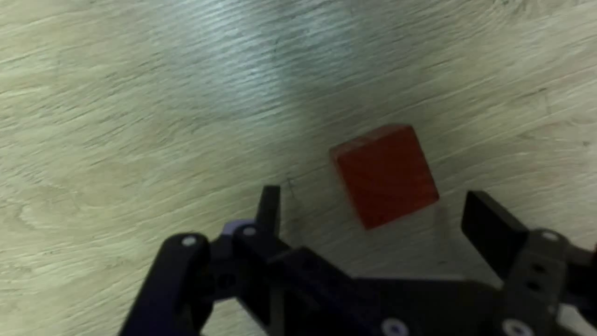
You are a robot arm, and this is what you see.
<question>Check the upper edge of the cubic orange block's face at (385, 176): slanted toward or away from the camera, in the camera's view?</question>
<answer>toward</answer>
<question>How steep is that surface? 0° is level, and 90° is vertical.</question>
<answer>4°</answer>
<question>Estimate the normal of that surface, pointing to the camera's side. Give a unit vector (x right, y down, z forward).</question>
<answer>(-0.06, 0.15, -0.99)</answer>
